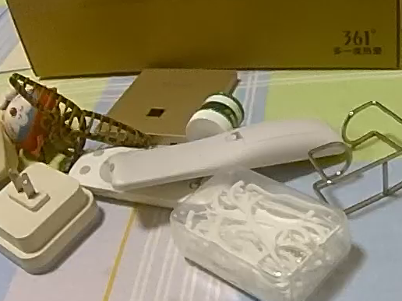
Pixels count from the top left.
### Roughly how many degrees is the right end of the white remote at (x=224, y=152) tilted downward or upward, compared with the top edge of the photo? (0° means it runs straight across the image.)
12 deg up

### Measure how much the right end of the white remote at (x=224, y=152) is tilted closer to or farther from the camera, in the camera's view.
7 deg farther

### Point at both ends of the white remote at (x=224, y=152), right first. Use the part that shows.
(x=338, y=130) and (x=110, y=177)

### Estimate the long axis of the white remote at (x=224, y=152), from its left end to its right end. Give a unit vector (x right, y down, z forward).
x=0.98, y=-0.20, z=0.08

